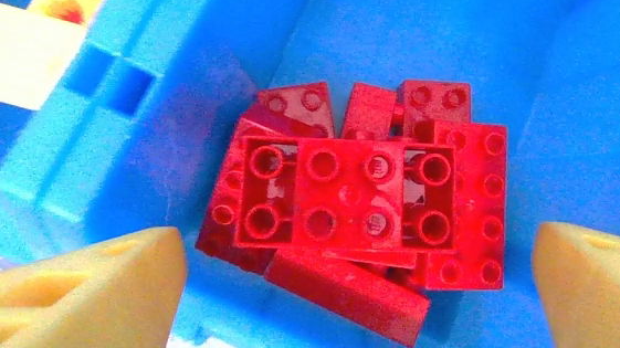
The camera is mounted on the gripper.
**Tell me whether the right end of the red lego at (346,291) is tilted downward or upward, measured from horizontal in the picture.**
down

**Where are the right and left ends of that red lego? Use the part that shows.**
(423,327) and (272,256)

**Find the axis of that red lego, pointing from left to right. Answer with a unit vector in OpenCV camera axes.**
(0.90, 0.43, 0.01)

